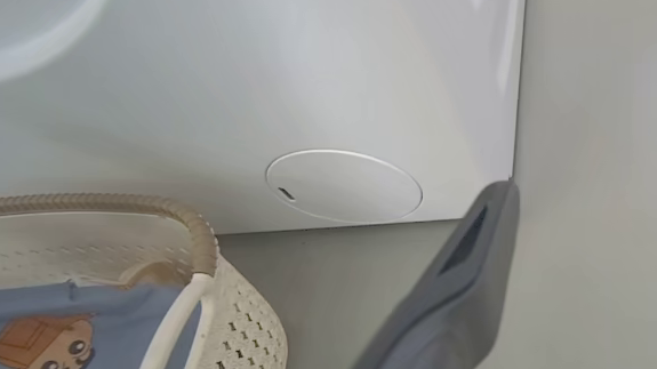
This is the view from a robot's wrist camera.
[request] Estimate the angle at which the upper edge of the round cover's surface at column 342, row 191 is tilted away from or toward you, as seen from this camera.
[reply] 62° toward
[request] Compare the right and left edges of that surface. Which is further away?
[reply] left
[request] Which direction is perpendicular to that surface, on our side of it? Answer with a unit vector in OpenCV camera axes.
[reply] x=-0.21, y=0.86, z=-0.46
